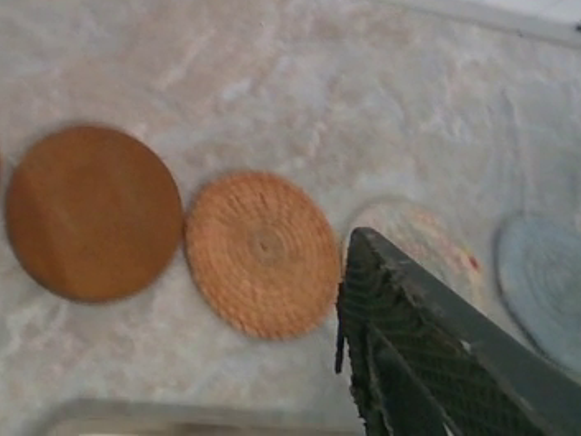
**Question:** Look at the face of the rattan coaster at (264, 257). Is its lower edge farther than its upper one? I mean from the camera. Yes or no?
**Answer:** no

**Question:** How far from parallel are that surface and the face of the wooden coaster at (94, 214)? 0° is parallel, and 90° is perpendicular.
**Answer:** 1 degree

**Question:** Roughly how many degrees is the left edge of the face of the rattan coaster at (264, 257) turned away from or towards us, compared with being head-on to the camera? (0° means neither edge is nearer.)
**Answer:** towards us by 27 degrees

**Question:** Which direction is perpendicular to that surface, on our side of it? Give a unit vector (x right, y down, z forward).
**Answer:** x=0.46, y=-0.34, z=-0.82

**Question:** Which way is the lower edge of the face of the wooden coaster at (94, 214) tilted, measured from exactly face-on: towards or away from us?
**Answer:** towards us

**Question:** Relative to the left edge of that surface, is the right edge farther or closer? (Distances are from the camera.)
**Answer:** farther

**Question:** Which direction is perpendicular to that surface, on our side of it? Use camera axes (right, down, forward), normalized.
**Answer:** x=0.45, y=-0.34, z=-0.83

